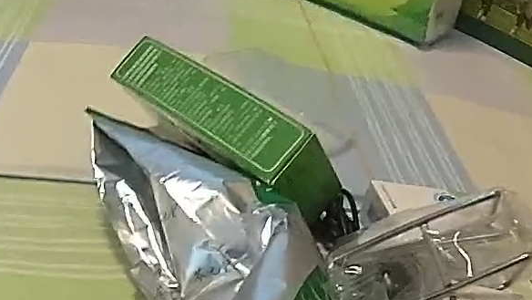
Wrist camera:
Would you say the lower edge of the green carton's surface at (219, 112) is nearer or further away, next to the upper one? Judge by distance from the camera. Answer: nearer
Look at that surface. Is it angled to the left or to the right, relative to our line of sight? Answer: left
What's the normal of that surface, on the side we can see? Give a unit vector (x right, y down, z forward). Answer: [-0.30, -0.47, -0.83]
